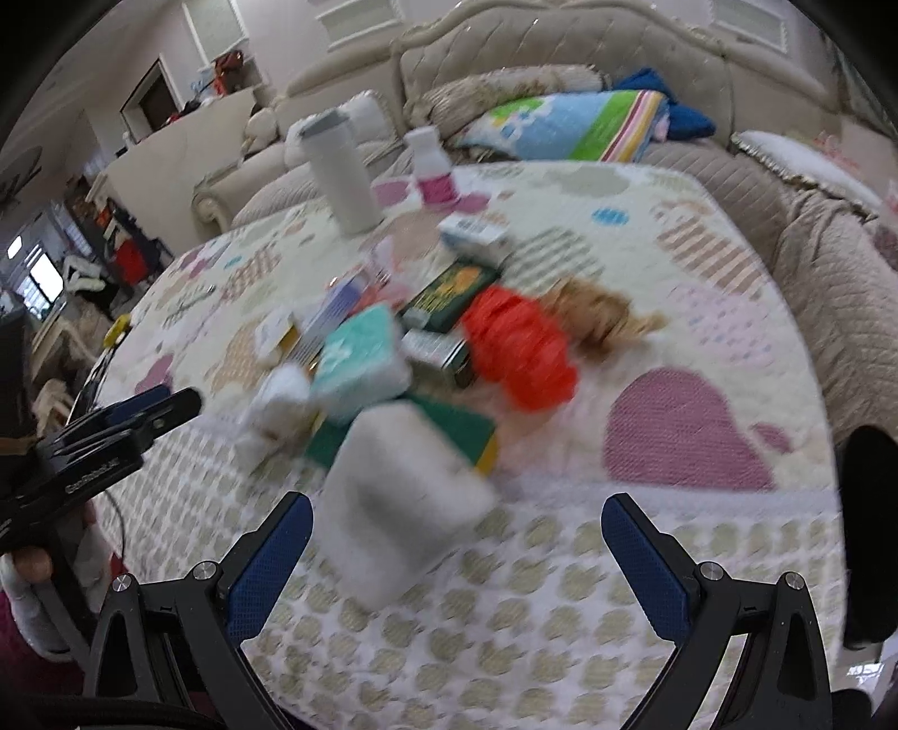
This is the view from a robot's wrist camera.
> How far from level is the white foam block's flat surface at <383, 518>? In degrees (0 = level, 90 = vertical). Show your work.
Normal (right, down, forward): (-0.52, -0.05, -0.85)
Up: (-0.23, -0.63, -0.74)
Result: 38 degrees.
